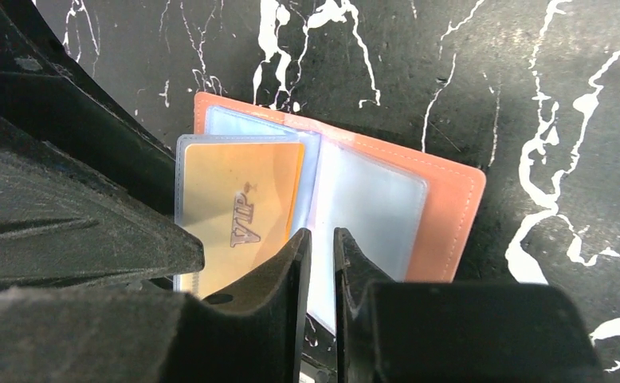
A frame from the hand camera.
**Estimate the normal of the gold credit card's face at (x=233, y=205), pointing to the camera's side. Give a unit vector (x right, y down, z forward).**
(0.60, 0.34, -0.72)

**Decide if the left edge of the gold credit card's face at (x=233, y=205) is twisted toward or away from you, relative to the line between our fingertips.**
Toward me

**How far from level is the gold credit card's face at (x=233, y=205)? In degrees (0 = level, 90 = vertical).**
66°

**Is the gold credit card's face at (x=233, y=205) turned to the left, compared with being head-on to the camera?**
Nope

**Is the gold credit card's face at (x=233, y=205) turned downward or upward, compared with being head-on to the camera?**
Downward

